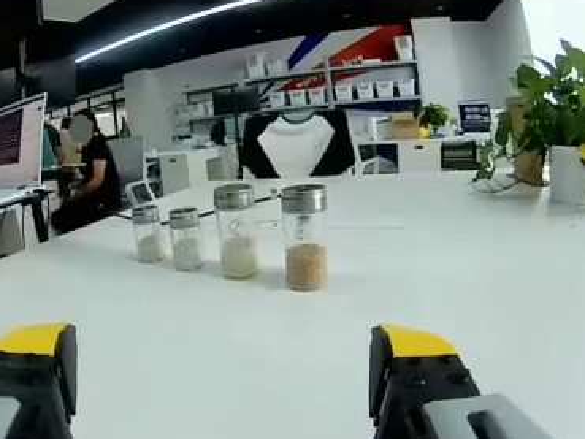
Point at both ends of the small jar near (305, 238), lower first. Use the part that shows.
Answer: (305, 290) and (303, 185)
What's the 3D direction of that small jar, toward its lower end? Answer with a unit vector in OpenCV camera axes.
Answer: (0.04, 0.96, 0.27)
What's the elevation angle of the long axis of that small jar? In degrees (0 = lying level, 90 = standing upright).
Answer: 88 degrees
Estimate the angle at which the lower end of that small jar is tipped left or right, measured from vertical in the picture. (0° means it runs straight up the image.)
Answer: right by 1 degree
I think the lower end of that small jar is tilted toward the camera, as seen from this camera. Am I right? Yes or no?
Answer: no
